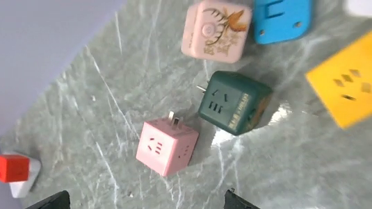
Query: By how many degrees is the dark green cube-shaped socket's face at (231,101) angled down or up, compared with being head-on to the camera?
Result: 0°
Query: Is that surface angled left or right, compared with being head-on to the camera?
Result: Left
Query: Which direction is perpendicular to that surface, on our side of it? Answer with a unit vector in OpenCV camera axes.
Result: (-0.54, 0.01, -0.84)
